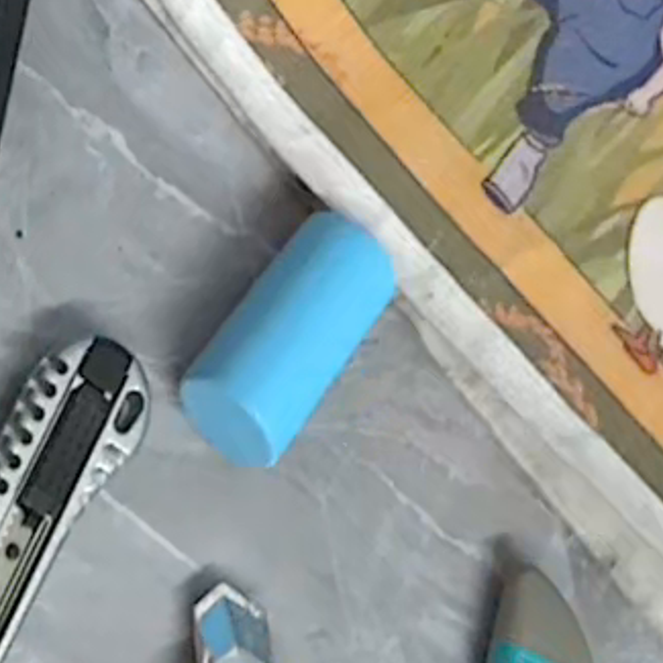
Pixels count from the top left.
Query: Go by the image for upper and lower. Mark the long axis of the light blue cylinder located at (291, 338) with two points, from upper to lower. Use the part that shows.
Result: (366, 232) and (215, 447)
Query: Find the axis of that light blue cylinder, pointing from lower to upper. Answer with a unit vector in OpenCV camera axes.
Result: (0.53, -0.70, 0.48)
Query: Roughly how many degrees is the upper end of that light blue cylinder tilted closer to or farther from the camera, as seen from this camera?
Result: Farther by 28 degrees
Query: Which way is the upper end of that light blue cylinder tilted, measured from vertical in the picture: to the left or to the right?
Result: Right
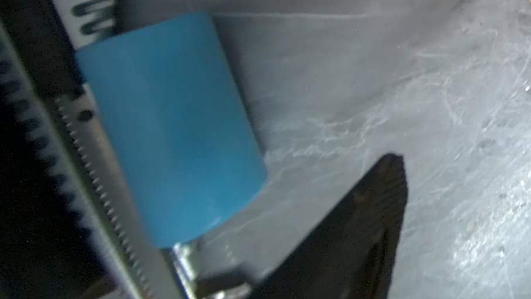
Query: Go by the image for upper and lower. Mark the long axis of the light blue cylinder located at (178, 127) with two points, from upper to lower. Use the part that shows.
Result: (139, 28) and (217, 225)
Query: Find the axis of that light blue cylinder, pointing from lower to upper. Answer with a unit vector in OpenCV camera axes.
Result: (-0.40, -0.88, -0.26)
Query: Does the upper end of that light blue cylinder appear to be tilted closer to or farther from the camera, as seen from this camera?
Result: Closer
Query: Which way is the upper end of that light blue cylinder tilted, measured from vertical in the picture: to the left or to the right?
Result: Left
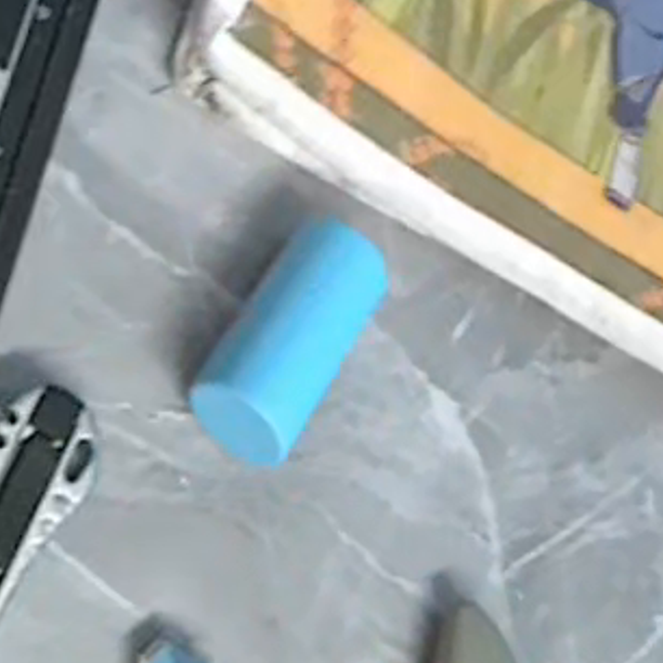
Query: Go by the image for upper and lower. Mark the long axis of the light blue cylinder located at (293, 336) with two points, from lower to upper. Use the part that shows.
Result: (225, 446) and (358, 231)
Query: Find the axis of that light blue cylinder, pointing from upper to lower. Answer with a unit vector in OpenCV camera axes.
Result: (-0.47, 0.71, -0.52)
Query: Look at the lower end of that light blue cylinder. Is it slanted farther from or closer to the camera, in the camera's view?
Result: Closer
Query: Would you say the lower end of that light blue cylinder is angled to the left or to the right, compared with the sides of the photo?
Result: Left
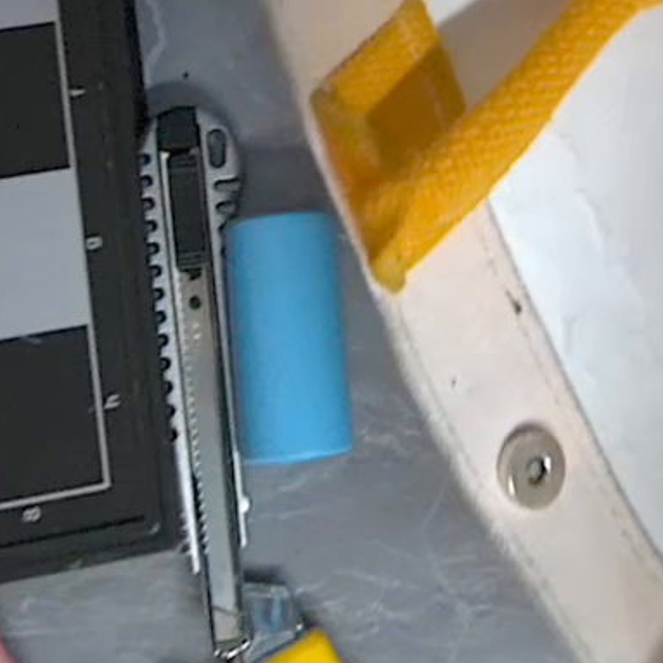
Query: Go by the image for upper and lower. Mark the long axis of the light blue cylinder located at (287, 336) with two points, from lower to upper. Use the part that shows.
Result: (293, 464) and (280, 214)
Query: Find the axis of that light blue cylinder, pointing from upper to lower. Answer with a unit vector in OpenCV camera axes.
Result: (0.07, 1.00, -0.02)
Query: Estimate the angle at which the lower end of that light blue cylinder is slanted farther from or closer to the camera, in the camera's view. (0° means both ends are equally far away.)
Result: Closer by 1 degree
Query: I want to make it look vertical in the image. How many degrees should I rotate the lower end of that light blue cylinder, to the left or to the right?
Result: Turn it left by 3 degrees
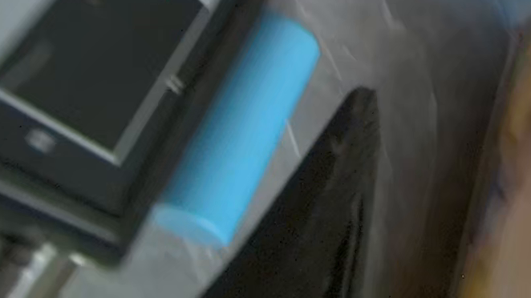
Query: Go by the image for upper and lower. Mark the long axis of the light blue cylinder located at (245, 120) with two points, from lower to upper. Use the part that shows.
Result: (189, 240) and (292, 21)
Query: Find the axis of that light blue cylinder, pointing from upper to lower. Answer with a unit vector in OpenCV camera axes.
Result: (-0.36, 0.90, -0.23)
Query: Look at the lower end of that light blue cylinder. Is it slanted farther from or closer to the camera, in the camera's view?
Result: Closer
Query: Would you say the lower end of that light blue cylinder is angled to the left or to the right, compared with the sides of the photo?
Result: Left
